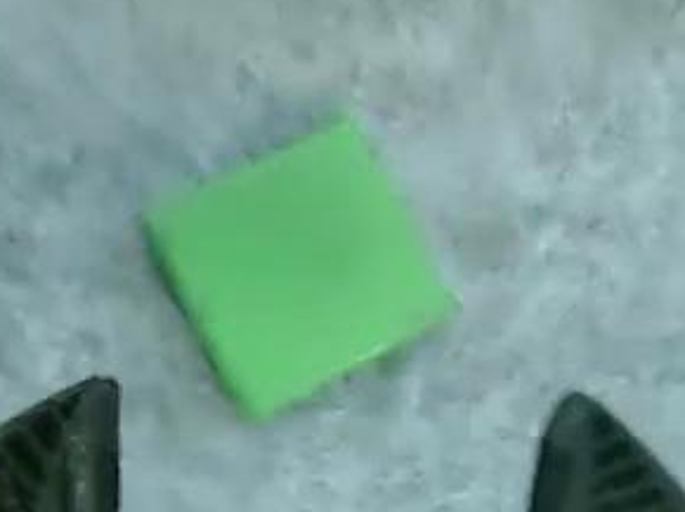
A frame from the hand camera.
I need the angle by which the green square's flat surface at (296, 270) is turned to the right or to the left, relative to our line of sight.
8° to the right
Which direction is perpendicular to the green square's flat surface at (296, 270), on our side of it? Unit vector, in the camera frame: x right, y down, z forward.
[0.18, -0.01, -0.98]
